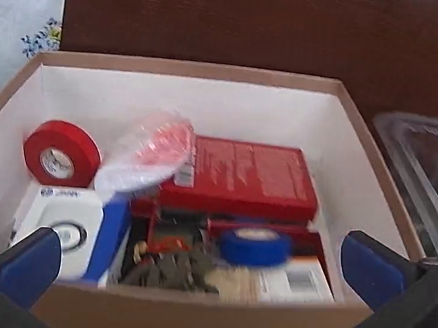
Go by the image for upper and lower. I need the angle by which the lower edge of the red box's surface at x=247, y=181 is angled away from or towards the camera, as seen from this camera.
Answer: towards by 54 degrees
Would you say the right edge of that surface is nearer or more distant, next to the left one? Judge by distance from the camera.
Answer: more distant
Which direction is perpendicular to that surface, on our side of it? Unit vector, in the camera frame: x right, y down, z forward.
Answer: (0.18, -0.81, -0.56)
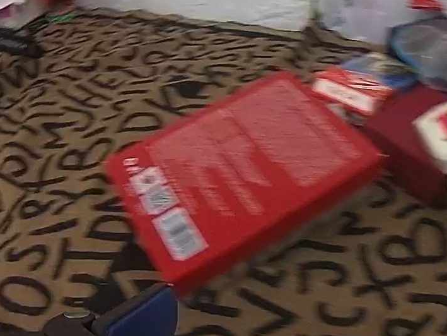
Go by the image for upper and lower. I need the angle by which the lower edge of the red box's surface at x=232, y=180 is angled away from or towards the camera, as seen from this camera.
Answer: towards by 38 degrees
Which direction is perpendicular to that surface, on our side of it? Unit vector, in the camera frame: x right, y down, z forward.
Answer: (-0.18, -0.63, -0.76)
